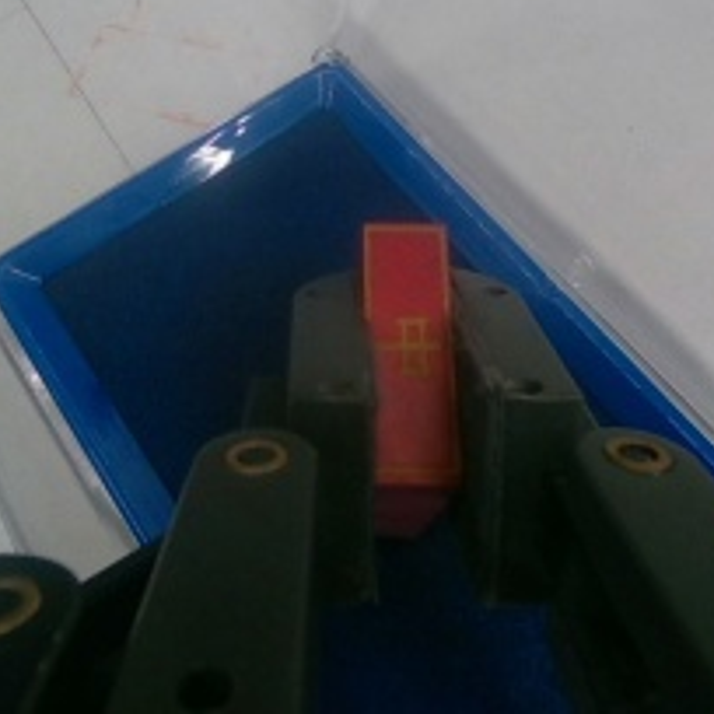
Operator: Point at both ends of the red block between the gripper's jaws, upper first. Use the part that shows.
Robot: [406, 224] and [419, 533]
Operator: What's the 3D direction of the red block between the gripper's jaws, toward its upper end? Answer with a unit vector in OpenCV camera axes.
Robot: (-0.01, -0.93, 0.37)
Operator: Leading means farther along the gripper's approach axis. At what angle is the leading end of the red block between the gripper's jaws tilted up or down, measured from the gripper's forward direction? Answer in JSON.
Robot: {"direction": "up", "degrees": 45}
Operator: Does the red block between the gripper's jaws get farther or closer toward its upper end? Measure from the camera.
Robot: farther
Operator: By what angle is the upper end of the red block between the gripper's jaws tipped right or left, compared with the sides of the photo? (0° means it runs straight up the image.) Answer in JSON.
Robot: {"direction": "left", "degrees": 2}
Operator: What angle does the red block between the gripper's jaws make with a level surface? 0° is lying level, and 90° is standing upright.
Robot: 1 deg
